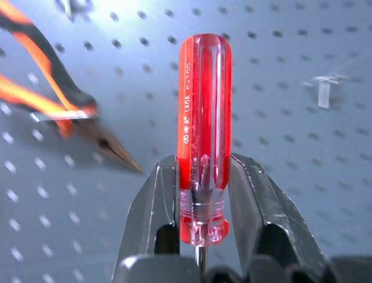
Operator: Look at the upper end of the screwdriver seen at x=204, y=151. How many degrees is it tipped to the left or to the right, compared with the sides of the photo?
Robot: 0°
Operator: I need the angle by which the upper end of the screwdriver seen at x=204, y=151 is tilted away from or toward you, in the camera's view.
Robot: Toward me by 7°
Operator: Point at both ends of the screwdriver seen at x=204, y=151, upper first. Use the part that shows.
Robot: x=203, y=34 and x=204, y=273
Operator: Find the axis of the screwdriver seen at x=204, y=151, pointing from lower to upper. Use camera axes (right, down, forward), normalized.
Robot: x=-0.01, y=-1.00, z=-0.05
